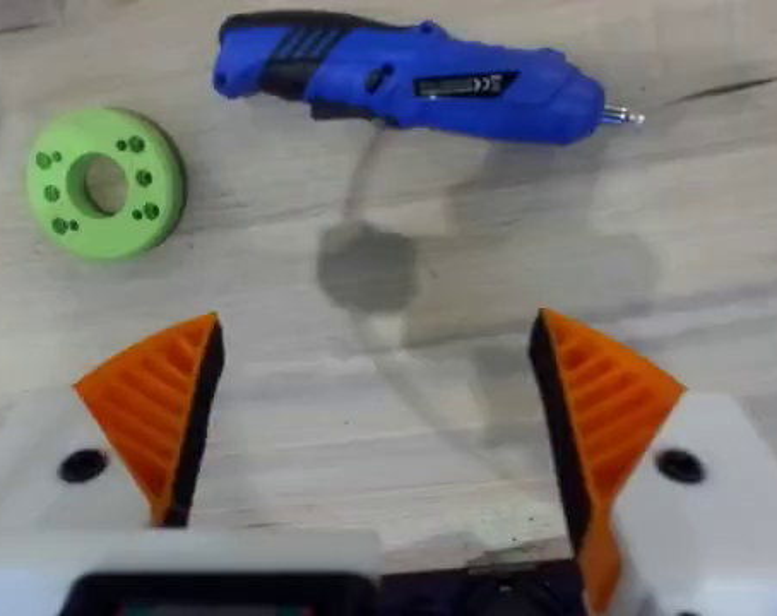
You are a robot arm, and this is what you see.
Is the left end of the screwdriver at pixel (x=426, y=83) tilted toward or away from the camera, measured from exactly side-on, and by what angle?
5 degrees away from the camera.
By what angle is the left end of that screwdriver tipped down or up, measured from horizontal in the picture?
10 degrees up.
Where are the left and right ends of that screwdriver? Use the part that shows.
(x=215, y=45) and (x=643, y=121)
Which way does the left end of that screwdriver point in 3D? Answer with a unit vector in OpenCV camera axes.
[-0.97, -0.21, 0.07]
